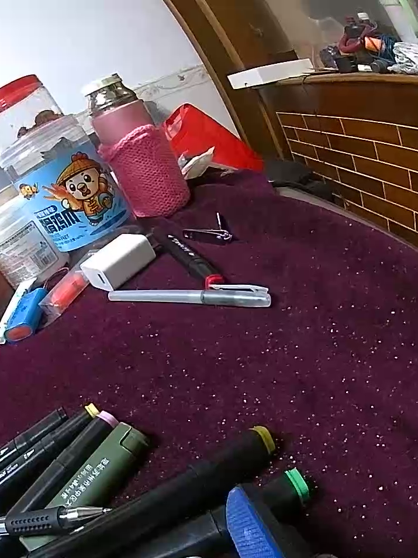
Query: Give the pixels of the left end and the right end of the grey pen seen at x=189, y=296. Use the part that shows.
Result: x=108, y=298 and x=270, y=297
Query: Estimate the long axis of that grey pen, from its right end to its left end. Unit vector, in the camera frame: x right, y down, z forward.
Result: x=-0.84, y=0.04, z=0.54
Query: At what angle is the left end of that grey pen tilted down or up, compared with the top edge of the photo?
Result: 0 degrees
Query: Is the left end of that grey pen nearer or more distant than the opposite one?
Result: More distant
